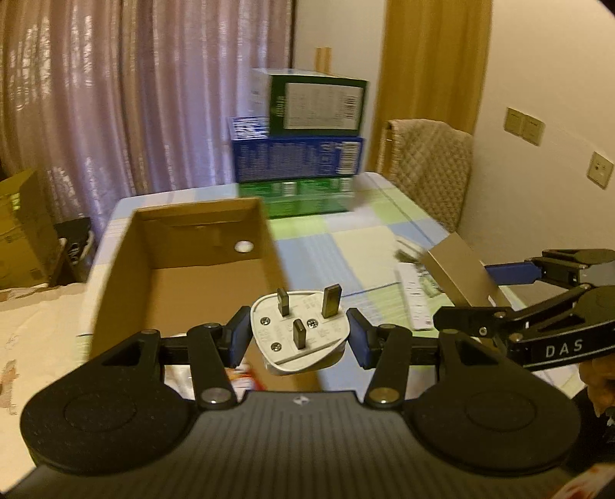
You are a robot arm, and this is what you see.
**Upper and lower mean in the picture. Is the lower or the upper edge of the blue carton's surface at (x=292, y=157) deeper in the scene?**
The lower edge

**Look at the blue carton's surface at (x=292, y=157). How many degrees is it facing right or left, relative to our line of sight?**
Right by 16 degrees

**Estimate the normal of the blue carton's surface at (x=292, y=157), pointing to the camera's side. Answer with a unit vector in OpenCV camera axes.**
x=0.29, y=0.61, z=-0.74

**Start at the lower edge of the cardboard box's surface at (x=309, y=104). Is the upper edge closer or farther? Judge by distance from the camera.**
Closer

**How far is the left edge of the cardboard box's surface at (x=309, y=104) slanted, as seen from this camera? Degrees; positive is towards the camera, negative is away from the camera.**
18

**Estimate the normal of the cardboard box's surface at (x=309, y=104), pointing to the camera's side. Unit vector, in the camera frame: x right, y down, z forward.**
x=0.29, y=0.62, z=-0.73

